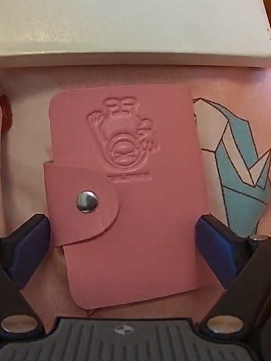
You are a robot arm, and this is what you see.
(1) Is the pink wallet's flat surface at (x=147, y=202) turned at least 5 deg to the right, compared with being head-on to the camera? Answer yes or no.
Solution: yes
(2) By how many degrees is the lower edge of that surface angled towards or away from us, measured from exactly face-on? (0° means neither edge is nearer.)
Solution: towards by 2 deg
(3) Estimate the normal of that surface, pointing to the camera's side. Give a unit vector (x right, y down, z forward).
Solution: [0.20, -0.10, -0.98]
